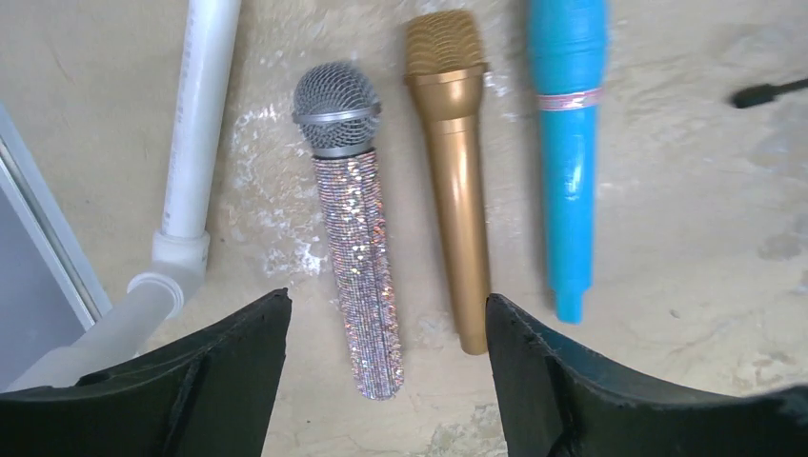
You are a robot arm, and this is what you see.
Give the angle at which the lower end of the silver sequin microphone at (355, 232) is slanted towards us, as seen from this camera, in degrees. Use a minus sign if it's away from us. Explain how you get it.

Ends: lower (383, 400); upper (328, 62)
Axis, upper to lower (right, down, forward): (0.10, 0.91, 0.40)
Result: -28

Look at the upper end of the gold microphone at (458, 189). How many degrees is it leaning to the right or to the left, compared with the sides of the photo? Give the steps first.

Ends: upper (439, 12); lower (475, 354)
Result: left by 6°

